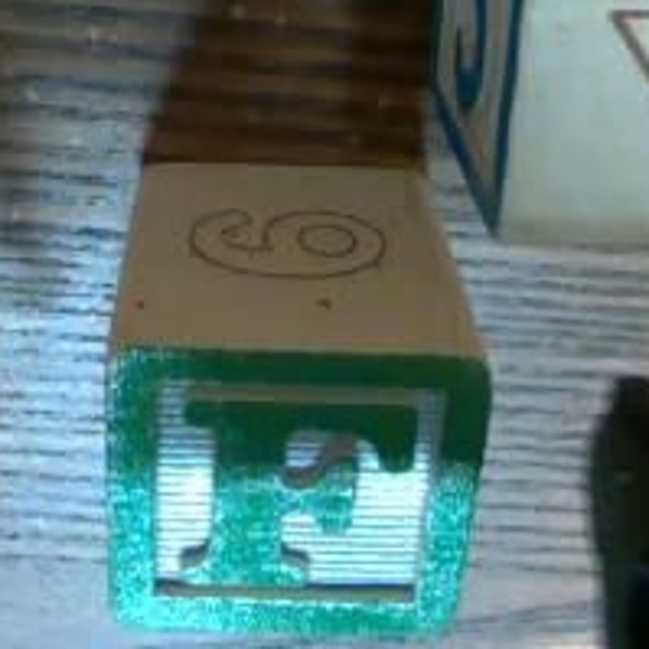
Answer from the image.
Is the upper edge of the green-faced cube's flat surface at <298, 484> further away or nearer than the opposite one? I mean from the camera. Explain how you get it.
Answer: Normal (right, down, forward): x=0.06, y=0.53, z=-0.85
Result: Nearer
